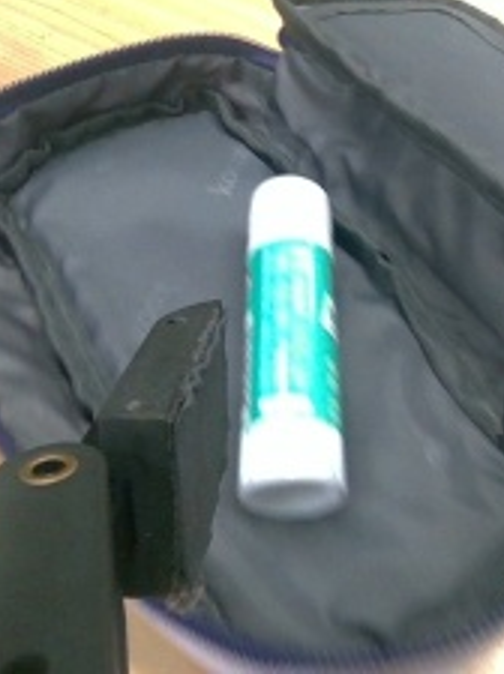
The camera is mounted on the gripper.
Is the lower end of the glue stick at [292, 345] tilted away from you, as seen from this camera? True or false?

false

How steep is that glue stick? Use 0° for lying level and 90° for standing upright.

1°

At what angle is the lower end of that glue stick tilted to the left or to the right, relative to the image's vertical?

0°

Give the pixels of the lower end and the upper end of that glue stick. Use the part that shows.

[292, 516] and [292, 178]

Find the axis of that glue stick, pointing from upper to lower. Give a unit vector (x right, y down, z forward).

[-0.03, 0.84, -0.54]

